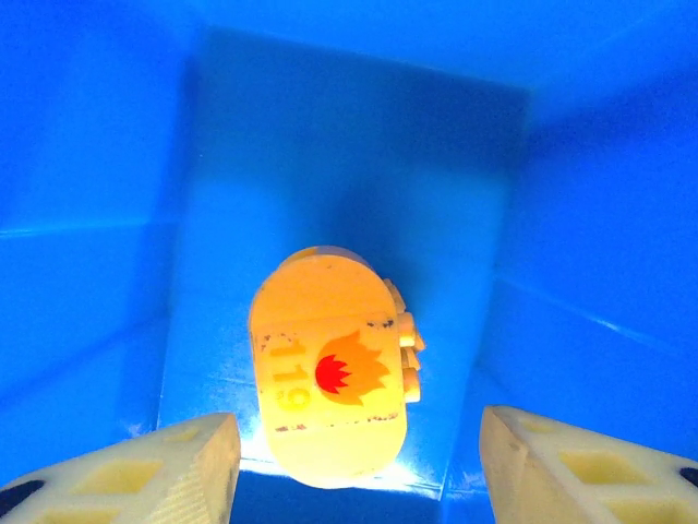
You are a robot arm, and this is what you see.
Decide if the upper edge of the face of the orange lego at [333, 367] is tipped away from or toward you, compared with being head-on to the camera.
toward me
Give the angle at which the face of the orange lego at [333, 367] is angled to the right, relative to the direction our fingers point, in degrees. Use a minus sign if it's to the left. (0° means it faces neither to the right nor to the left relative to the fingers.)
4
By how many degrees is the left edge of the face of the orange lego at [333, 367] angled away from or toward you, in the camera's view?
toward me by 1°
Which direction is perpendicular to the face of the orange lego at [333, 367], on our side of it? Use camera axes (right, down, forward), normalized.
x=0.05, y=0.14, z=-0.99
